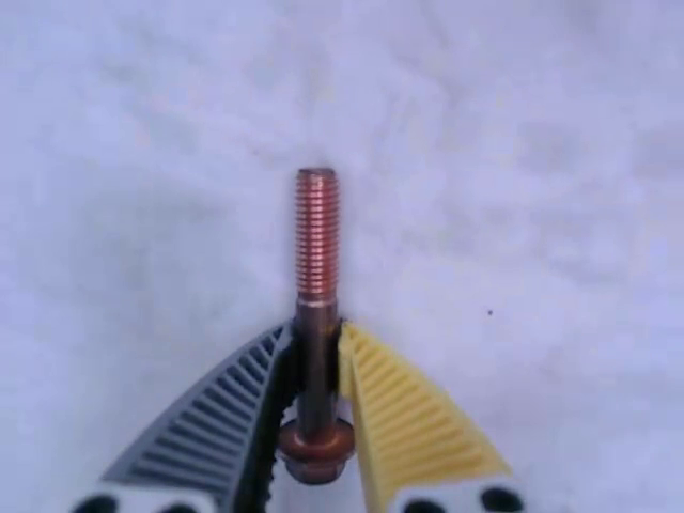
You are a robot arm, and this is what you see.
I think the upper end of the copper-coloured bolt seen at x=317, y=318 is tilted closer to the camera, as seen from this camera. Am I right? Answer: yes
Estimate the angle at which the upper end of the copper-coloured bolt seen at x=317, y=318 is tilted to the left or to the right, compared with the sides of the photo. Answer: 0°
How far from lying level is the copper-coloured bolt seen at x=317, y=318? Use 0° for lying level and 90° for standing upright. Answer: 5°
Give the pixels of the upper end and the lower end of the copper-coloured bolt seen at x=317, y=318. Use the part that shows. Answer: x=317, y=168 and x=317, y=483
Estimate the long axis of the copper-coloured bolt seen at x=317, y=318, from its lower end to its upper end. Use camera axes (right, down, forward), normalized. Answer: (0.01, -0.98, -0.19)
